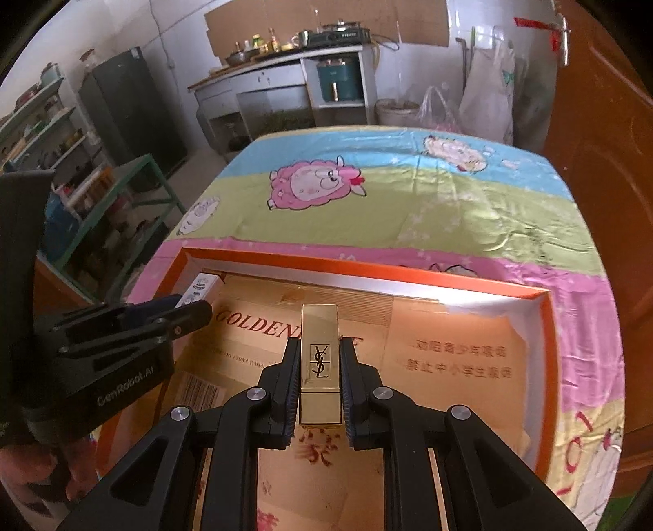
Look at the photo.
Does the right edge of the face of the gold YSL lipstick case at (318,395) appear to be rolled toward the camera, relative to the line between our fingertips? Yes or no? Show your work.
Normal (right, down, forward): [-0.17, -0.59, -0.79]
Line between the fingertips: [1.00, 0.00, 0.02]
Result: yes

